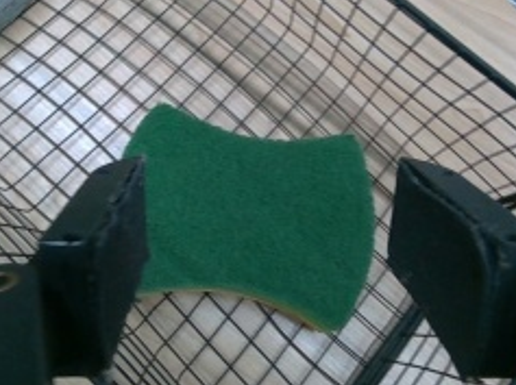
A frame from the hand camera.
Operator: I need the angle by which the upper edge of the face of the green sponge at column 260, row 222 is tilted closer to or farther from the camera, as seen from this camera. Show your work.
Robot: Normal (right, down, forward): (0.09, -0.21, -0.97)
Result: farther by 9°
